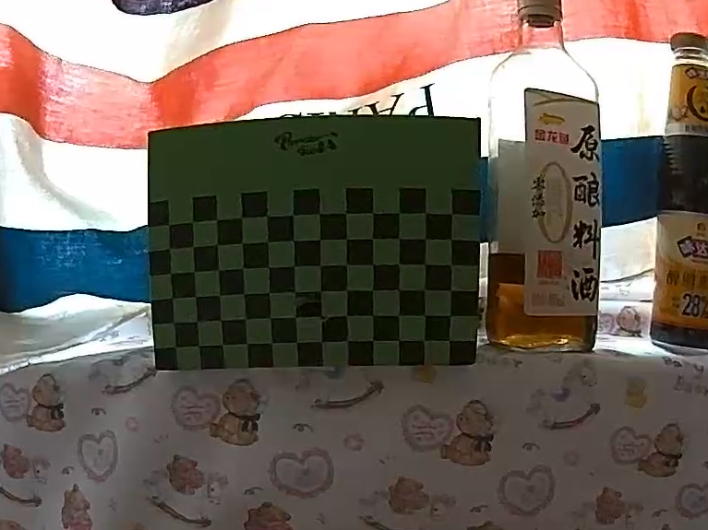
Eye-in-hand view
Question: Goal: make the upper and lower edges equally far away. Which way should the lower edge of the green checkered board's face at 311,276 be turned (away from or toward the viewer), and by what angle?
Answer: turn it 4° toward the viewer

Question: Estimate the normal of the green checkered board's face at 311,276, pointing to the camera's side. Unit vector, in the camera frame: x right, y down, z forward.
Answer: (-0.02, 0.05, -1.00)

